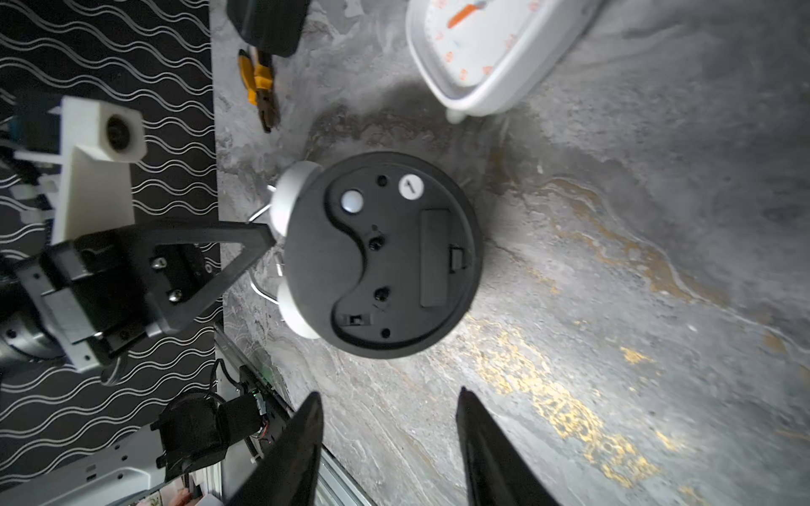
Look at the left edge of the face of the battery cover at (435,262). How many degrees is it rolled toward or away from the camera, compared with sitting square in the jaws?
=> 5 deg away
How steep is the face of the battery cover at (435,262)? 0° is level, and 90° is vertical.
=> 38 deg
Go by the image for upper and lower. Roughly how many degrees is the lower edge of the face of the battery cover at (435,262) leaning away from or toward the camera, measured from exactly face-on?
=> 9 deg away
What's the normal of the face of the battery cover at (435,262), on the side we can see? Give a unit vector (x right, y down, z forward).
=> (-0.06, 0.13, -0.99)
